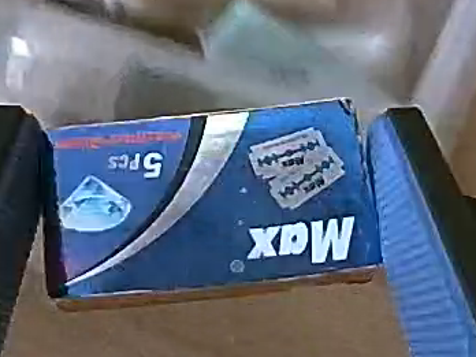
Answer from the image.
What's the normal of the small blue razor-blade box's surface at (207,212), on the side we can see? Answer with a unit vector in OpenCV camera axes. [0.04, -0.26, -0.96]
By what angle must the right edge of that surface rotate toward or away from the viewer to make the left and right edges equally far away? turn it 1 degree toward the viewer
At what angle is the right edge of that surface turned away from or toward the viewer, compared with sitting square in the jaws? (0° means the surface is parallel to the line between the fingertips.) 0 degrees
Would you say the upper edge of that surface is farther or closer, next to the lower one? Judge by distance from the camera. farther
